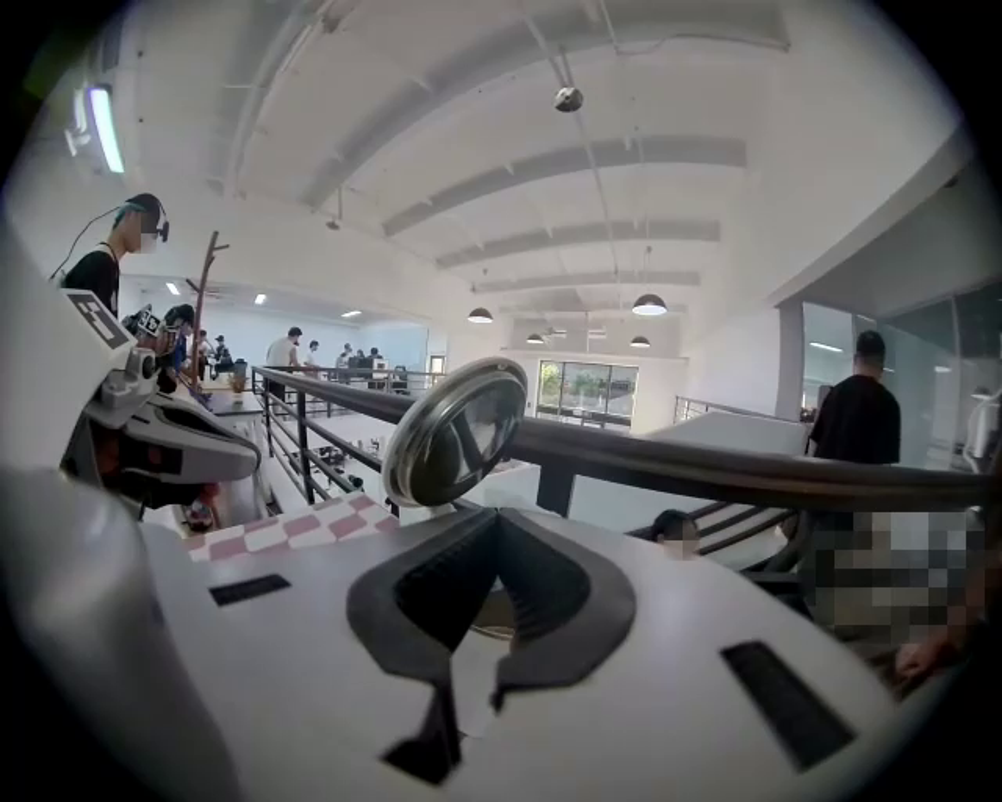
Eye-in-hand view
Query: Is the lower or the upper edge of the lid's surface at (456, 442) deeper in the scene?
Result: lower
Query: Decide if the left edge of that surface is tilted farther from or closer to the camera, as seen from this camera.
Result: closer
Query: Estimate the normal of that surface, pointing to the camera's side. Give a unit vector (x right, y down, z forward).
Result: [0.72, 0.49, -0.49]
